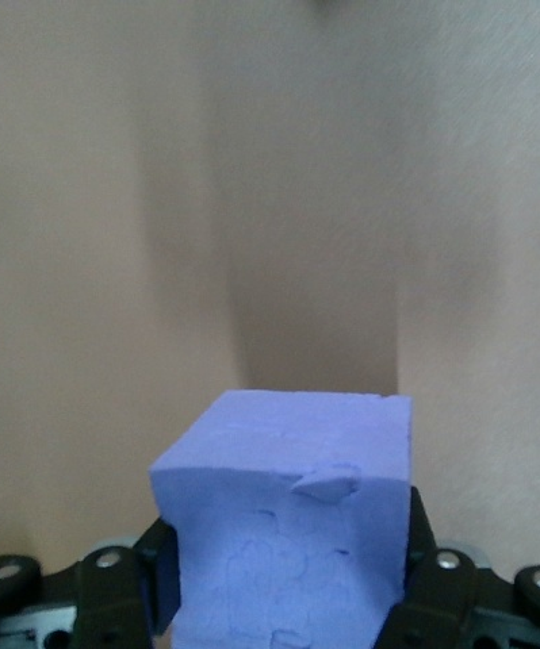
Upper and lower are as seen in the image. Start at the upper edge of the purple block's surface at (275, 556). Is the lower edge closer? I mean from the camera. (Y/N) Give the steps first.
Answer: Normal (right, down, forward): x=-0.27, y=0.17, z=-0.95
Result: N
